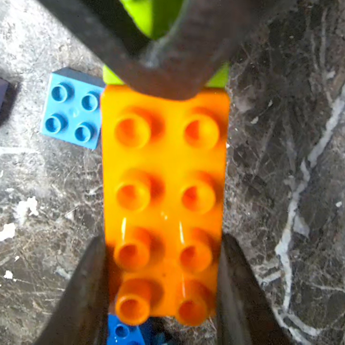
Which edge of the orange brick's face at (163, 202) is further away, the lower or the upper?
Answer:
Lower
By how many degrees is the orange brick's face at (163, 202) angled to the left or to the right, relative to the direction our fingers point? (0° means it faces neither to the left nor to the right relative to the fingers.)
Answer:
0°
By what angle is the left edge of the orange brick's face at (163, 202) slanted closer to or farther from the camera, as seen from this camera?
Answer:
1° closer
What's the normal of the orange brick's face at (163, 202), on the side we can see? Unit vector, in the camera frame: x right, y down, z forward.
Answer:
(0.05, 0.41, -0.91)
